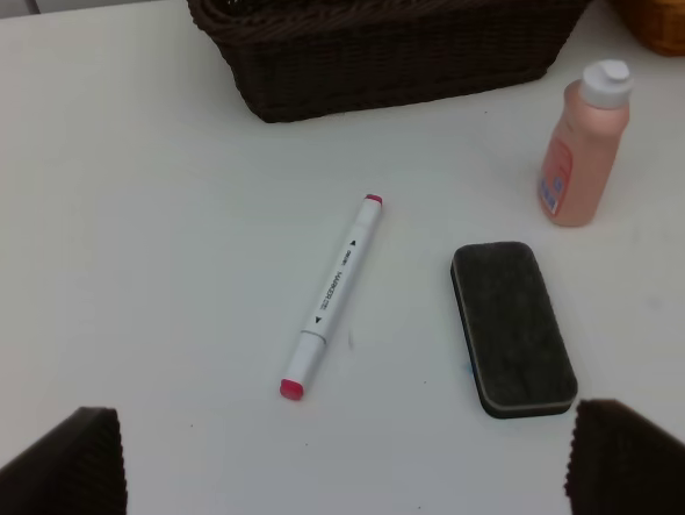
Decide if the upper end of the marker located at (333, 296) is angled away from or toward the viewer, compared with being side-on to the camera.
away from the viewer
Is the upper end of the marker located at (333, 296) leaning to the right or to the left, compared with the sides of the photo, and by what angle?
24° to the right
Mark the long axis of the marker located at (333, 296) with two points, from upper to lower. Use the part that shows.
(377, 196) and (288, 398)
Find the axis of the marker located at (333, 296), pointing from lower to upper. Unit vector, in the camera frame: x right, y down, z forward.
(0.34, -0.76, 0.56)
